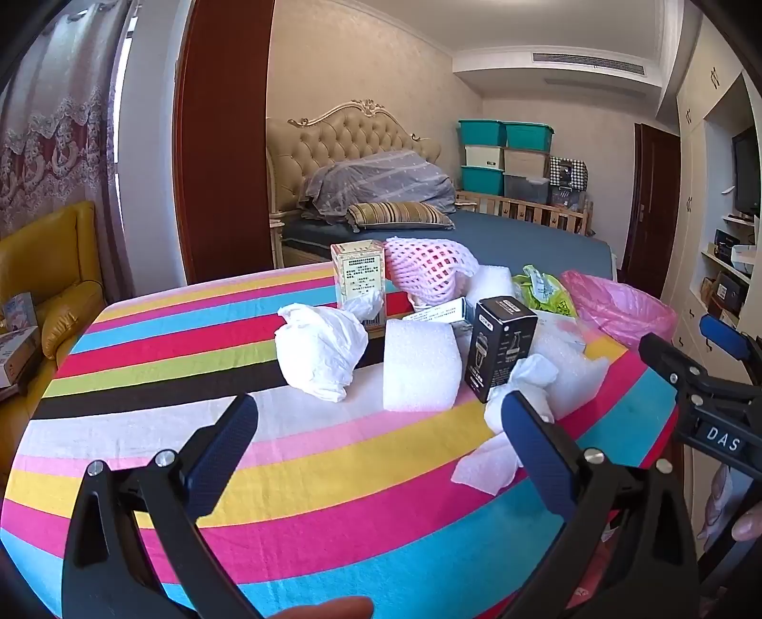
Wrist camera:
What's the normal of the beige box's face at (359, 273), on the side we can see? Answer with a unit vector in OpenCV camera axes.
x=0.30, y=0.41, z=-0.86
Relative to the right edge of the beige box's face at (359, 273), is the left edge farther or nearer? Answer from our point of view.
nearer
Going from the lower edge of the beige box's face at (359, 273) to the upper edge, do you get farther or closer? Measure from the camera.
closer
